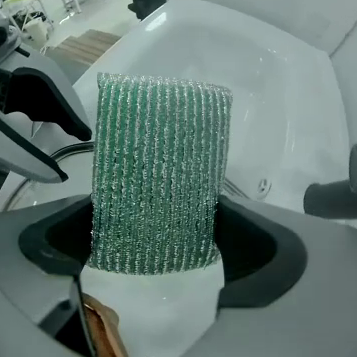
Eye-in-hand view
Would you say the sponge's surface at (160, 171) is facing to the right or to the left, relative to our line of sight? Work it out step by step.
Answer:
Normal (right, down, forward): (0.25, 0.20, -0.95)
Result: right
